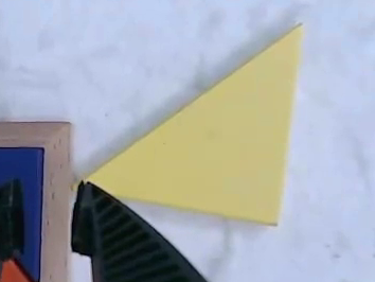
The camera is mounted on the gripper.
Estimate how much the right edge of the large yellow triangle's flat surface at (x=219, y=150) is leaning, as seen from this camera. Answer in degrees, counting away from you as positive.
7
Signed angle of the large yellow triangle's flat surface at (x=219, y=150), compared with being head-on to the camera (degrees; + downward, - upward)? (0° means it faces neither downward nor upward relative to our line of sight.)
-5
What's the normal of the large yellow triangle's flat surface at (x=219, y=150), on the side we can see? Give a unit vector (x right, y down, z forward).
x=0.06, y=-0.11, z=-0.99
